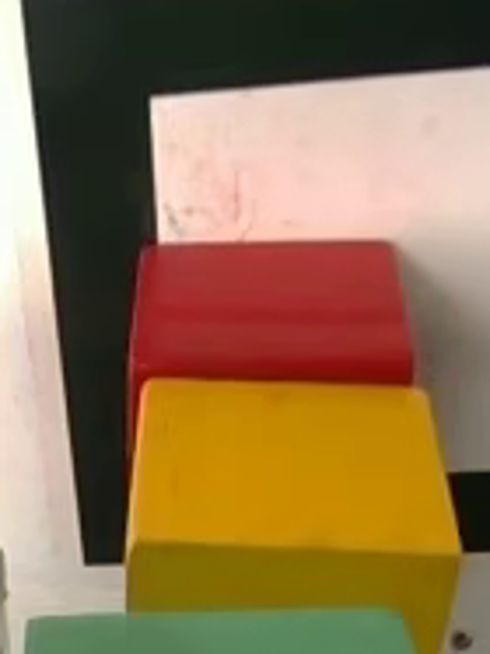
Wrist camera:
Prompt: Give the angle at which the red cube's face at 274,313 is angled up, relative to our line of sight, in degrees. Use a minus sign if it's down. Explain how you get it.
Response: Normal (right, down, forward): (0.02, -0.89, -0.46)
Result: 63

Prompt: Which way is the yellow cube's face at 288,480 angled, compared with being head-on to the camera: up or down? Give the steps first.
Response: Normal (right, down, forward): (0.05, -0.89, -0.46)
Result: Up.

